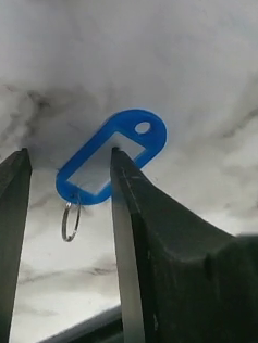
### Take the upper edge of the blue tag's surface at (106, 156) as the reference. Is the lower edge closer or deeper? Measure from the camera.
deeper

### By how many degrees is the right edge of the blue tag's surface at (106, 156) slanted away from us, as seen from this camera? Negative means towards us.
4

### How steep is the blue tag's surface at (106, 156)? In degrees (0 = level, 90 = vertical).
0 deg

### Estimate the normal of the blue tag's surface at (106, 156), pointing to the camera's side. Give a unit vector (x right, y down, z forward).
x=0.10, y=0.70, z=-0.71

